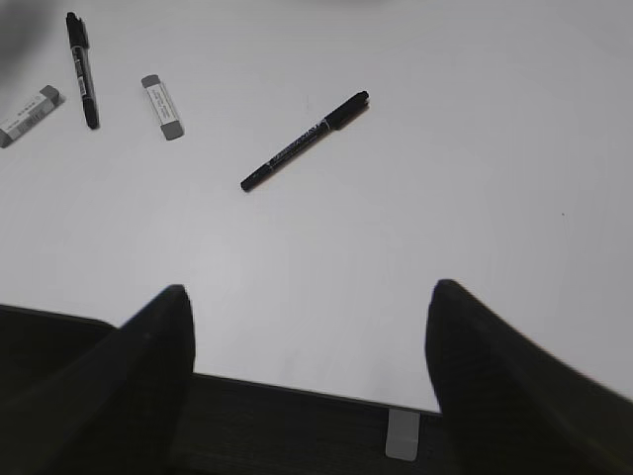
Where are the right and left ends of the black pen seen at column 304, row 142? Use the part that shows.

column 368, row 95 and column 241, row 187

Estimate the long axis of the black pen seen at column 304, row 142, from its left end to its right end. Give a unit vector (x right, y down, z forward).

(0.75, -0.60, 0.28)

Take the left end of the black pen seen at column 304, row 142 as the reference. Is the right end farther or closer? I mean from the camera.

farther

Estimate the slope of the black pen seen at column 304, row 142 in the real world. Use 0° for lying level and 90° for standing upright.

1°

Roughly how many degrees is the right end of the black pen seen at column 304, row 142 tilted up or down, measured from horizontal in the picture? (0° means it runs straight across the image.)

up by 36°

